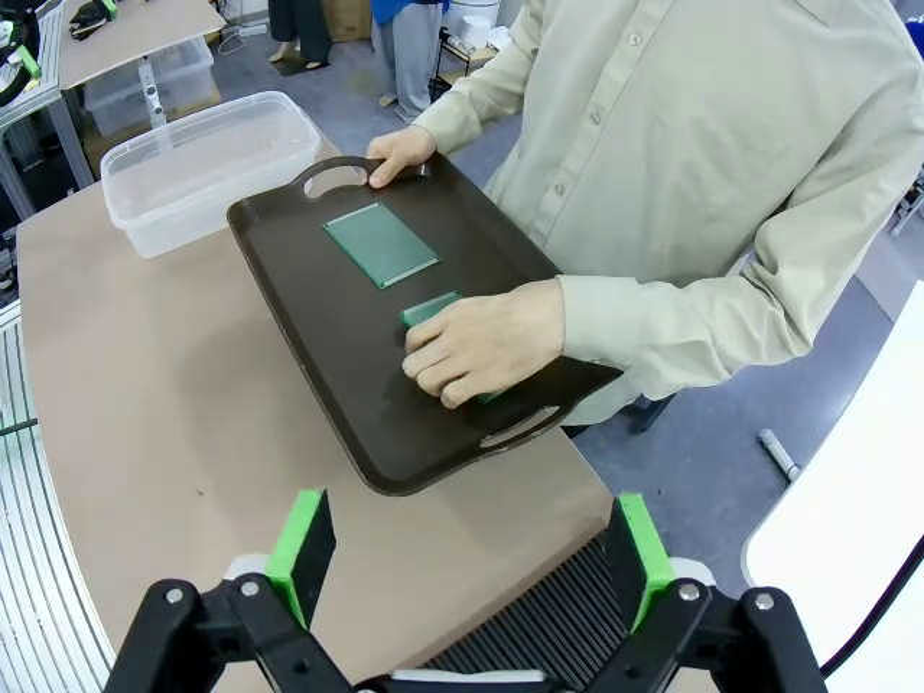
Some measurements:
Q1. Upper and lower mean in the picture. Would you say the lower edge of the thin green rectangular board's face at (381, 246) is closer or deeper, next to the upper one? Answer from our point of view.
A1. closer

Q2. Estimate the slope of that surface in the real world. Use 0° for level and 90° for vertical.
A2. 2 deg

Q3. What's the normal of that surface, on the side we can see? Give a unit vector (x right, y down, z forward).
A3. x=0.14, y=-0.54, z=-0.83

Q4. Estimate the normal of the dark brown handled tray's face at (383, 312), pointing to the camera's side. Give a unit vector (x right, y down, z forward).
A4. x=0.12, y=-0.56, z=-0.82

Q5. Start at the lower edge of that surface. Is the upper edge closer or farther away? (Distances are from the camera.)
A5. farther away

